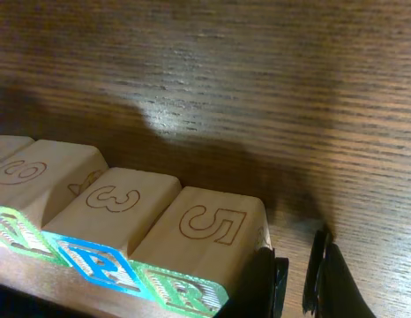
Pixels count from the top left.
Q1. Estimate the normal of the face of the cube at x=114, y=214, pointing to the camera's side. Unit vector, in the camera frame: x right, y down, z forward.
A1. (-0.17, -0.79, -0.59)

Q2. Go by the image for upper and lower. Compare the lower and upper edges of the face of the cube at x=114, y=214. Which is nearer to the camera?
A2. Lower.

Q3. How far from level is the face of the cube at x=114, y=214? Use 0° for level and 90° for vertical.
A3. 89°.

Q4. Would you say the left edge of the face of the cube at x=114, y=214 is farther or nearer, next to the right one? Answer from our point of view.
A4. Farther.

